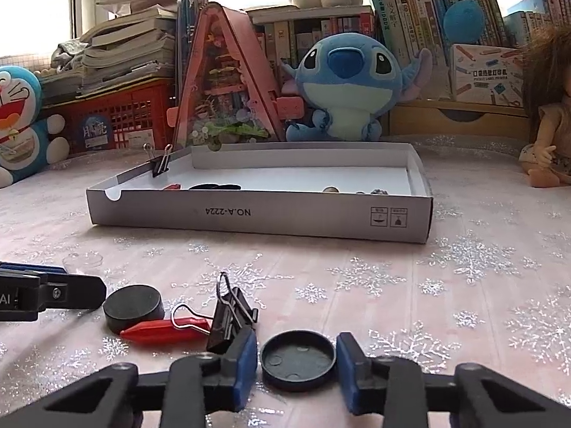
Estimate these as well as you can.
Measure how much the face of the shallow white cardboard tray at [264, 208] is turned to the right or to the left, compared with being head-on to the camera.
18° to the left
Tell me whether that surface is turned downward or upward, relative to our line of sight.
Downward
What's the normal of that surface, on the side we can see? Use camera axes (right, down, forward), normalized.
x=-0.24, y=0.34, z=-0.91
